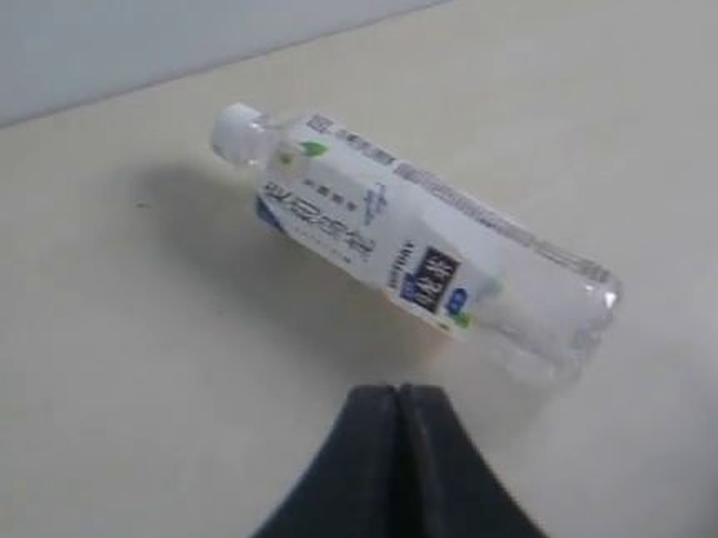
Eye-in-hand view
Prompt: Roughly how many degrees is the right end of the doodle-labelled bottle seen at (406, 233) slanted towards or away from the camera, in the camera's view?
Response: 12 deg towards the camera

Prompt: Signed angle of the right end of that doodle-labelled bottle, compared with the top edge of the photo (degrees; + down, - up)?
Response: 31

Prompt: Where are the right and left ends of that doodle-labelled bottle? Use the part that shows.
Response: (596, 347) and (218, 121)

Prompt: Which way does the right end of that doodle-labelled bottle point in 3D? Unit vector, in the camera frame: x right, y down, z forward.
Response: (0.83, 0.51, -0.21)

